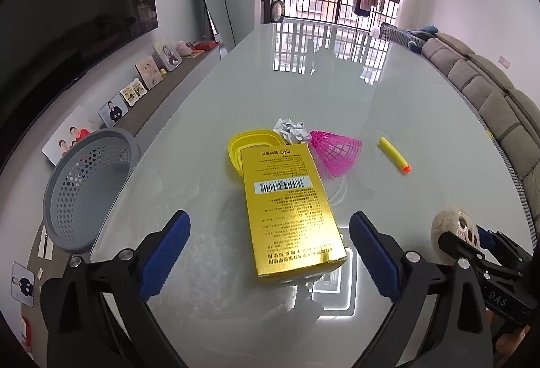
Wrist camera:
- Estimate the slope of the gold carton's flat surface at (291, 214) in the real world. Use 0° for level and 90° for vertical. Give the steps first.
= Normal (right, down, forward): [0.03, -0.56, -0.83]
Up: [0.04, -0.56, -0.83]
Result: 0°
